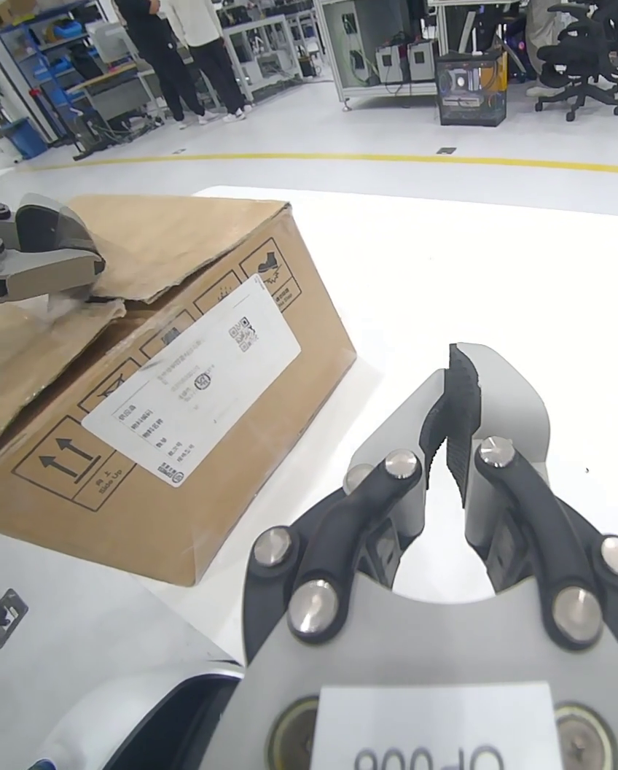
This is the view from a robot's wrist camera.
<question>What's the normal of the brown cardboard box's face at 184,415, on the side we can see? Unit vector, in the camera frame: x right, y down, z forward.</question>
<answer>x=0.75, y=0.23, z=-0.62</answer>
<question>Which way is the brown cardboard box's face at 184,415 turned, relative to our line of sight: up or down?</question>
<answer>down</answer>
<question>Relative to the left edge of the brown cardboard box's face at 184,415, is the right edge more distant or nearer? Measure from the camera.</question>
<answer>more distant</answer>
